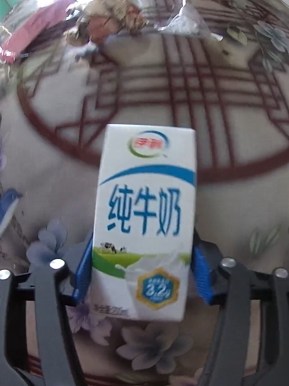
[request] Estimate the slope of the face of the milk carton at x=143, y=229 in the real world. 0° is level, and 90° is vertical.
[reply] 4 deg
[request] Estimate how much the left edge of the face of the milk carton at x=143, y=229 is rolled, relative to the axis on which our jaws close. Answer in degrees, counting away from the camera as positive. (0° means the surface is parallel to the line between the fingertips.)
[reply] 2
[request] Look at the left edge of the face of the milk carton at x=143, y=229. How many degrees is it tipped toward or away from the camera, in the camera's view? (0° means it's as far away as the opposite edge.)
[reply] Away by 1 deg
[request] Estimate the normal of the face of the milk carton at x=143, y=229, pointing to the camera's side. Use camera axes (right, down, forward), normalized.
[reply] [-0.02, -0.14, -0.99]
